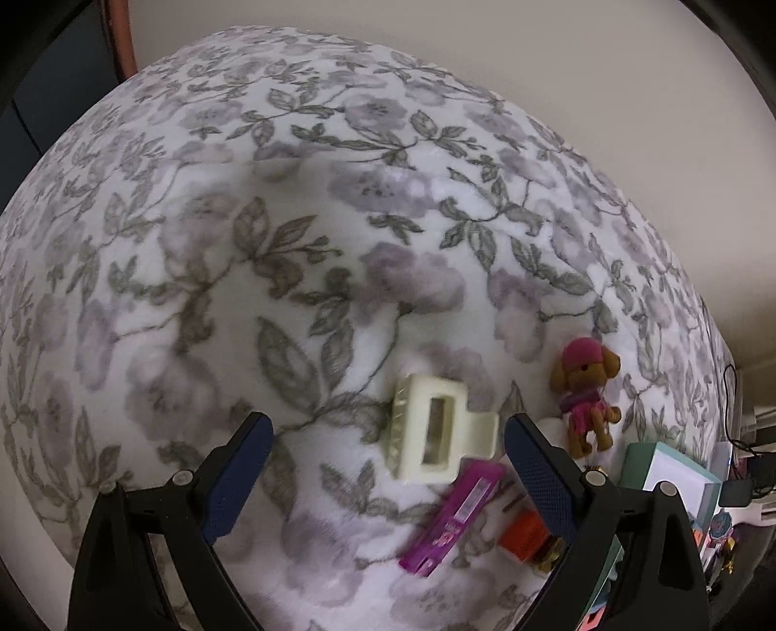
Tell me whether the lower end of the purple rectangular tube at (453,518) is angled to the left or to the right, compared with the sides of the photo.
left

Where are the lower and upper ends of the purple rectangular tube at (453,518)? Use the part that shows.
(411,574) and (491,458)

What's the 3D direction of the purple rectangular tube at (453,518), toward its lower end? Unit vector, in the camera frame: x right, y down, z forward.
x=-0.56, y=0.74, z=-0.37

